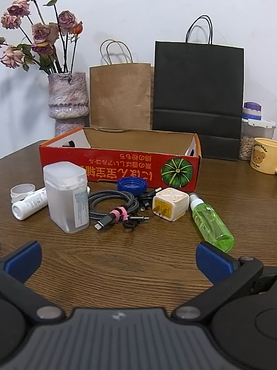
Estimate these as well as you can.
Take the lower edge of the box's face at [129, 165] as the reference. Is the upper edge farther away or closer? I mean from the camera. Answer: closer
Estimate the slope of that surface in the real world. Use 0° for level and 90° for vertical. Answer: 88 degrees
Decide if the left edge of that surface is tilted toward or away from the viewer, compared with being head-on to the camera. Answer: away from the viewer
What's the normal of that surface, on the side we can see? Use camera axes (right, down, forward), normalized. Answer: x=-0.19, y=0.43, z=-0.88
